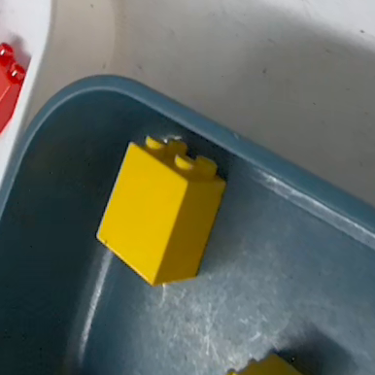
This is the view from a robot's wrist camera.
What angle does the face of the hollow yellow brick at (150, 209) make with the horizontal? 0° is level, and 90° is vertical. 2 deg.
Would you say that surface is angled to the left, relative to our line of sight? Yes.
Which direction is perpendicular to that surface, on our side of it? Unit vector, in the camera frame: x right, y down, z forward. [-0.50, 0.03, -0.87]
